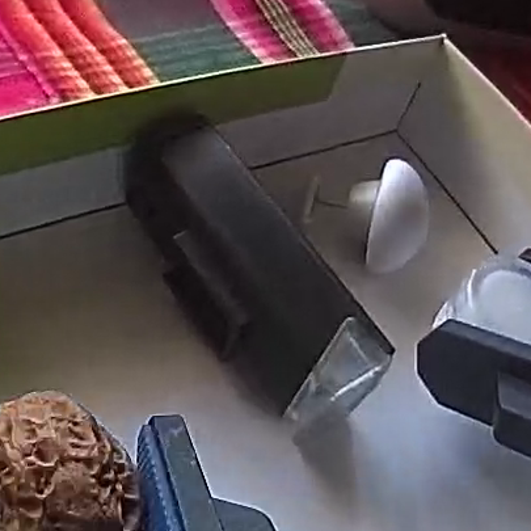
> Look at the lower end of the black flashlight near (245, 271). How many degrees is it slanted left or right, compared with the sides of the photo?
Right by 35 degrees
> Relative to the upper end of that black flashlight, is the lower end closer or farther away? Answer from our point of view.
Closer
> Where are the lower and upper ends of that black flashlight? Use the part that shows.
(344, 417) and (142, 128)
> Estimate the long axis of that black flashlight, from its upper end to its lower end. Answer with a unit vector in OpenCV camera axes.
[0.56, 0.77, -0.30]
